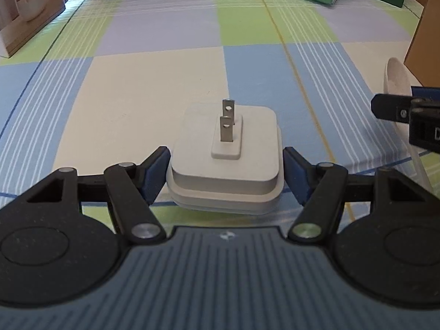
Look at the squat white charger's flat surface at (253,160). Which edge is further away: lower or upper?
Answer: Upper
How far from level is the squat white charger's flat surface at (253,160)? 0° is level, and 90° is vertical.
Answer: 3°
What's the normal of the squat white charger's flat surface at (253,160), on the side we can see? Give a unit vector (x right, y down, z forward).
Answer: [0.00, -0.55, -0.84]
